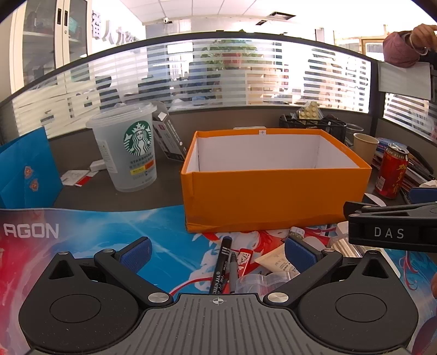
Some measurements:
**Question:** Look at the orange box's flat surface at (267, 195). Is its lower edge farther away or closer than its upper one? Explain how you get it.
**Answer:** Normal (right, down, forward): x=-0.01, y=0.46, z=-0.89
Result: Farther away

